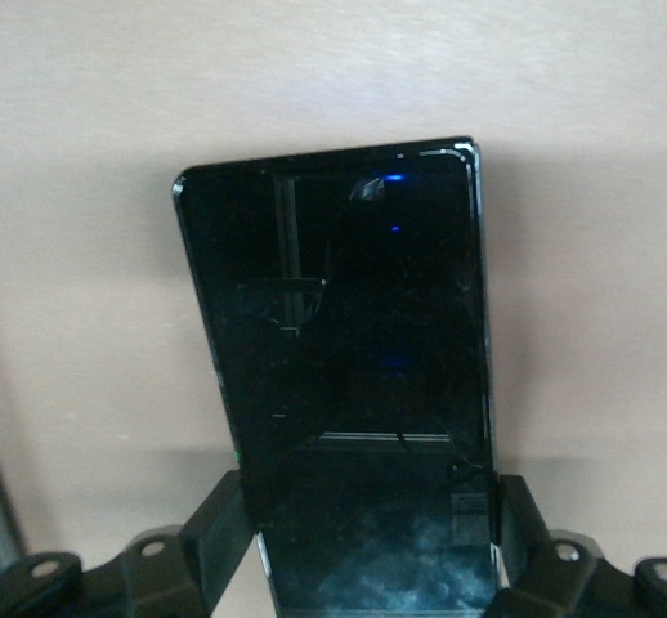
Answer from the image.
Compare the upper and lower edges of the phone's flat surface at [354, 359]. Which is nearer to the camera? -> upper
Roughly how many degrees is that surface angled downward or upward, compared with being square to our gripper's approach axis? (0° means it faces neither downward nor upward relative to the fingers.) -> down by 14°
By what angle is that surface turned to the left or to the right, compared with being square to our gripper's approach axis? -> left by 5°
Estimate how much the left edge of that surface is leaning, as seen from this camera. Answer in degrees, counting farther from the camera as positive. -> 11
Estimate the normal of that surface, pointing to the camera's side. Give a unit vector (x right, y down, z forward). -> x=-0.21, y=0.35, z=-0.91
